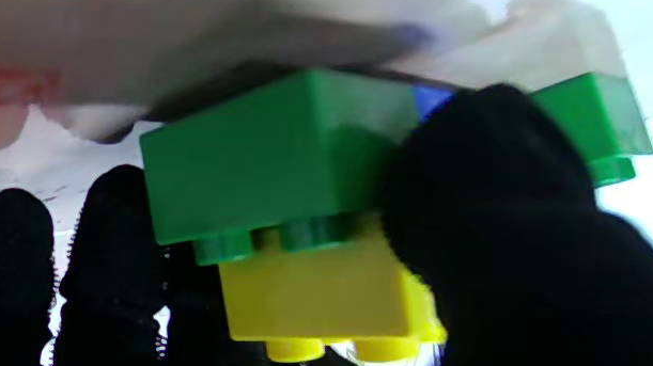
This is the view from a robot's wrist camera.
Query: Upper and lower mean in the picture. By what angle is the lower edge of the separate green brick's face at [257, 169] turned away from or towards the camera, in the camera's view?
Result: 4° towards the camera
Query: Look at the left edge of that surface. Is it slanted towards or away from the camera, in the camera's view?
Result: Away from the camera
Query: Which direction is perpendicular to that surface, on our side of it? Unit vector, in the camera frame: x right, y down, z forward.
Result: [-0.36, -0.04, -0.93]
